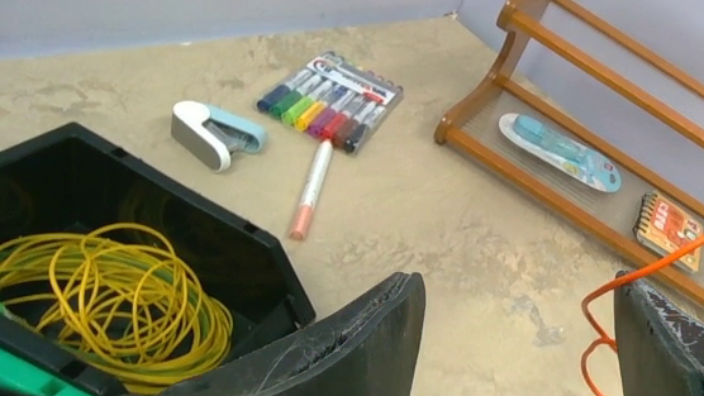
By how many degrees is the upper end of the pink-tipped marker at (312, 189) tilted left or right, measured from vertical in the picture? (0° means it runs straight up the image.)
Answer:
18° right.
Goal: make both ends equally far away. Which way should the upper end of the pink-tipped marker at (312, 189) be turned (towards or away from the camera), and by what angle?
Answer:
Turn it 46° towards the camera.
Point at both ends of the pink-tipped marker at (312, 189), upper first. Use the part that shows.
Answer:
(328, 140) and (295, 240)
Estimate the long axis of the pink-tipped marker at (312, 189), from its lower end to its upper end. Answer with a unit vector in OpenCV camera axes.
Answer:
x=0.15, y=-0.68, z=0.72
